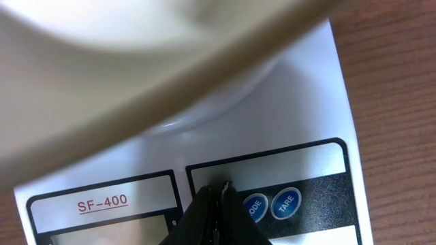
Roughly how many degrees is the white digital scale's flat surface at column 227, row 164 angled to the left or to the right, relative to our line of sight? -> 0°.
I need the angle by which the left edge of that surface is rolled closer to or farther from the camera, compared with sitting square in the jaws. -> Farther by 2°.
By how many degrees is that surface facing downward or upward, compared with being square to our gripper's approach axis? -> Up by 23°.
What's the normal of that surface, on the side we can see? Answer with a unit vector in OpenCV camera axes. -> [-0.04, 0.05, -1.00]
